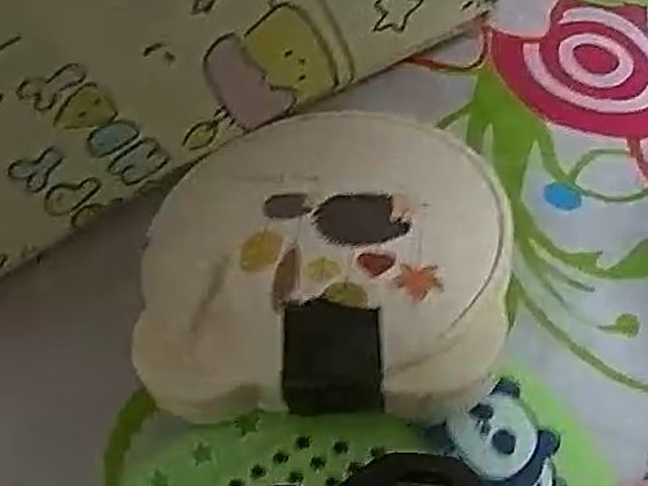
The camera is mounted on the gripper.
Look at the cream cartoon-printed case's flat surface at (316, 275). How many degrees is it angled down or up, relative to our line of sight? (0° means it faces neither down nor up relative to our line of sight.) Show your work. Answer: Normal (right, down, forward): (-0.14, -0.68, -0.72)
Result: 41° up
